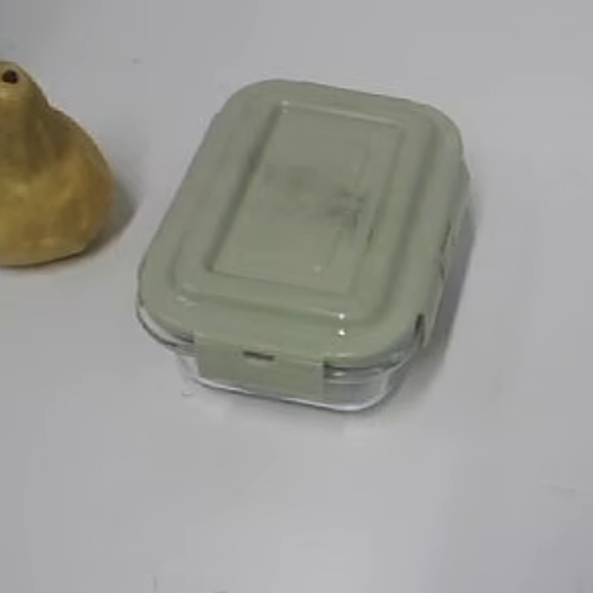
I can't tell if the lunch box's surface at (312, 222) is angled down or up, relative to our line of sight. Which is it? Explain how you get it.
Normal (right, down, forward): [-0.05, -0.65, -0.76]
Result: Up
